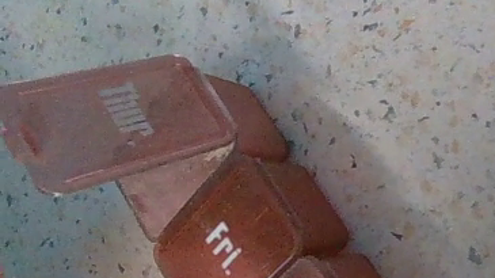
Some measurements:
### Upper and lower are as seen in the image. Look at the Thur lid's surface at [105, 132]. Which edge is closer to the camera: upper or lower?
lower

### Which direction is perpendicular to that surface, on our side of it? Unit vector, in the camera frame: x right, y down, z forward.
[0.11, -0.58, -0.81]

